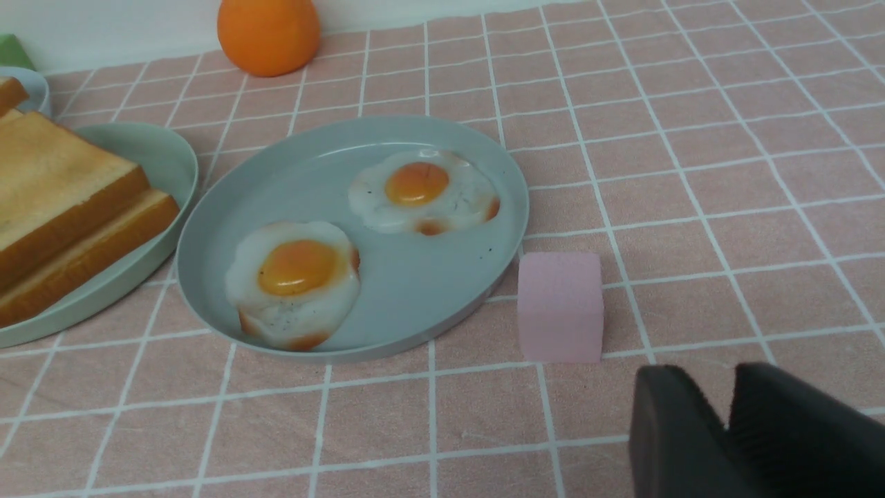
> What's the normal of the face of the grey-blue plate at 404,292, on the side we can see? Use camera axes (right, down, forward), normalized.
x=-0.10, y=-0.67, z=-0.74
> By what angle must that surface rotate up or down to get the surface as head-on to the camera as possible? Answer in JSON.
{"turn": "down", "degrees": 39}
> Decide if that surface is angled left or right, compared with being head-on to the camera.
Left.
